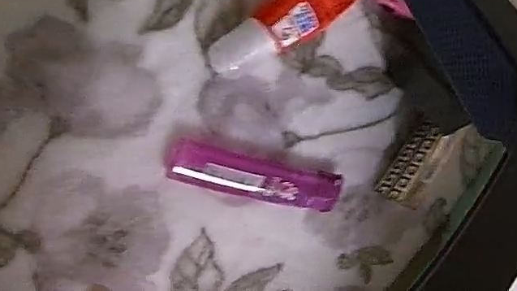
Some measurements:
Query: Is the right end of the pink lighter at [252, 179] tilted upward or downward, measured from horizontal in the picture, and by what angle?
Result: 13 deg down.
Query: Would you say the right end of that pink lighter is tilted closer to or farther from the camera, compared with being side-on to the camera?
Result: Farther.
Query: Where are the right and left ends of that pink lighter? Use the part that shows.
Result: [339, 195] and [167, 156]
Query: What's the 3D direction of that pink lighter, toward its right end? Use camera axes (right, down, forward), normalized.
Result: [0.86, 0.27, 0.43]
